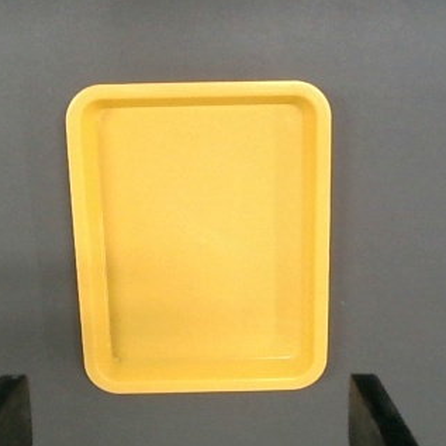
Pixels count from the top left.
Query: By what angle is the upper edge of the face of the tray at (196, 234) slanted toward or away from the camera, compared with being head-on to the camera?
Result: Toward by 14°.
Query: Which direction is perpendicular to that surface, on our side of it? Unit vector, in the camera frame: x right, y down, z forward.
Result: [0.02, 0.23, -0.97]
